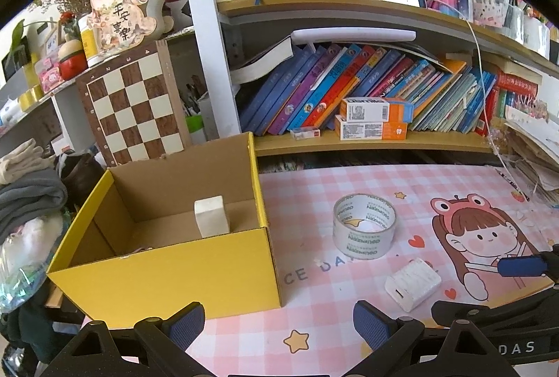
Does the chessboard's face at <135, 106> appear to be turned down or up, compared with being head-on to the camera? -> Down
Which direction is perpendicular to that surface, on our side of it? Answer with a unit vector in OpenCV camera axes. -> x=0.06, y=0.54, z=-0.84
